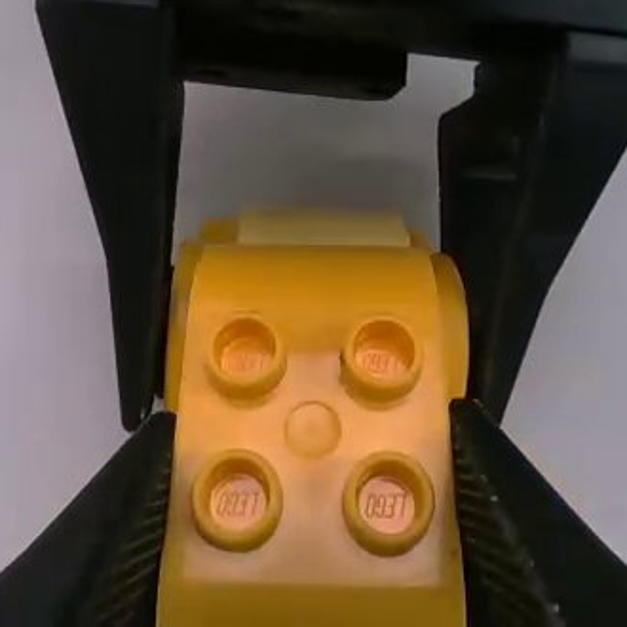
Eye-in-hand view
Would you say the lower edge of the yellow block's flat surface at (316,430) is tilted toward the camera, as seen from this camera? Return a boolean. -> true
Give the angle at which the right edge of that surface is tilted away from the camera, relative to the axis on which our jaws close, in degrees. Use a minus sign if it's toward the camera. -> 2
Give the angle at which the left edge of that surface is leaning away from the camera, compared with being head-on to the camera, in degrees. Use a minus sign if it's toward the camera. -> -2
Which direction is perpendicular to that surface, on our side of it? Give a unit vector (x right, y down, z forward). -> [0.03, -0.41, -0.91]
